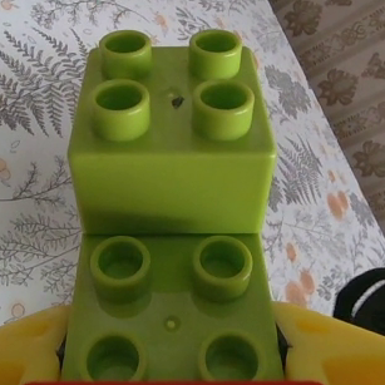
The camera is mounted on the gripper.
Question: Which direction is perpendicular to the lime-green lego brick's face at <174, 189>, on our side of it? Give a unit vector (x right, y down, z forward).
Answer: (0.04, 0.74, -0.67)

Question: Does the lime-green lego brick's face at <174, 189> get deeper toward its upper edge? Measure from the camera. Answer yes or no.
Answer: no

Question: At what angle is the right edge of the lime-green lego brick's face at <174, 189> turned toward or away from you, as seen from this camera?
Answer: 1 deg away from me

